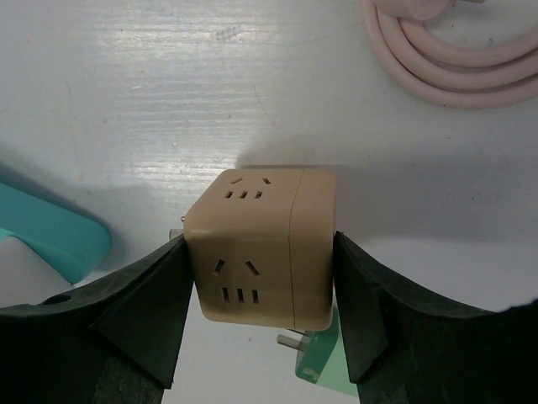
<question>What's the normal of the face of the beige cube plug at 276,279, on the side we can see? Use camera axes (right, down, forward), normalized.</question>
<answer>(-0.17, 0.43, -0.89)</answer>
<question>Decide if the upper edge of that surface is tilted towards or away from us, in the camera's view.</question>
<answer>Towards</answer>
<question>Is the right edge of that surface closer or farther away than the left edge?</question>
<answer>Closer</answer>
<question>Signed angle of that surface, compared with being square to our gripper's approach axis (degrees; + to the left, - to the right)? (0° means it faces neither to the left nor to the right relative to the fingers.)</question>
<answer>9</answer>
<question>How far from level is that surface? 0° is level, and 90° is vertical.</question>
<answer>4°</answer>
